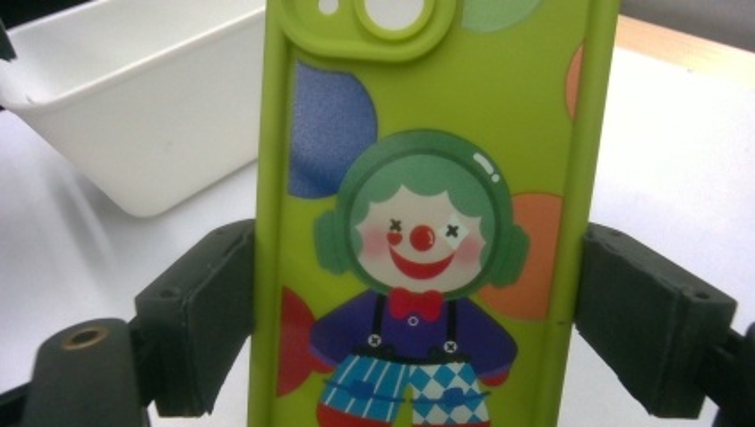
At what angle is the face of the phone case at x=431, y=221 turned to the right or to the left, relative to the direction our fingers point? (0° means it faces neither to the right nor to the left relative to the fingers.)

3 deg left

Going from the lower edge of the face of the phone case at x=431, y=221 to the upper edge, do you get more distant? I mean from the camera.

no

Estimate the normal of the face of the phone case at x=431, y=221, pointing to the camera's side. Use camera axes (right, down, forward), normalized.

x=-0.05, y=0.15, z=-0.99

